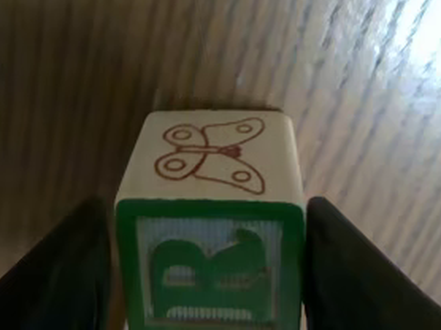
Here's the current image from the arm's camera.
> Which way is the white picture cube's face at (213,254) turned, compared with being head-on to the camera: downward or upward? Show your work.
Normal (right, down, forward): x=-0.05, y=0.46, z=-0.88
Result: Downward
